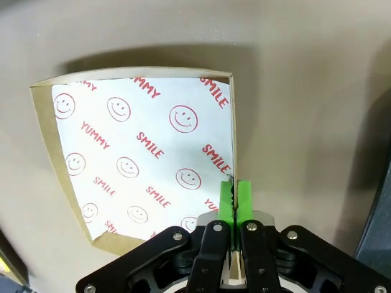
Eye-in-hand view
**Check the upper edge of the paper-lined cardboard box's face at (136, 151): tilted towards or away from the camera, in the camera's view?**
towards

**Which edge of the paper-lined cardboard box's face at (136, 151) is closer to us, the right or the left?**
right

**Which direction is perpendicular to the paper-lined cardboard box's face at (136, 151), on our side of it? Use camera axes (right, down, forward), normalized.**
x=-0.23, y=0.47, z=-0.85

